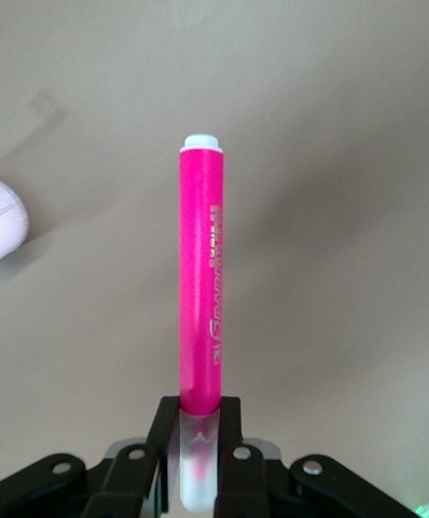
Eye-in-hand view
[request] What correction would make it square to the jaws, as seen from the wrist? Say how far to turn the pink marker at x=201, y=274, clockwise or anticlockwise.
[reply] Turn it 1 deg anticlockwise.
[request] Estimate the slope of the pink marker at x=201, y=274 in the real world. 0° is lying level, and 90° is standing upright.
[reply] 17 deg.
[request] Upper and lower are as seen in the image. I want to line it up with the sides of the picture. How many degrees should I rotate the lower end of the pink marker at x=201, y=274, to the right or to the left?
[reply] 0 deg.
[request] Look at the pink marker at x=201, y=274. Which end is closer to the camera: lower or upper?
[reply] Upper.
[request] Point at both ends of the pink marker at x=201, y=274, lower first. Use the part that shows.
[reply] x=202, y=415 and x=201, y=135
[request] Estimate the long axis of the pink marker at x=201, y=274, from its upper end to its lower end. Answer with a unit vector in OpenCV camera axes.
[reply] [0.00, 0.99, 0.13]
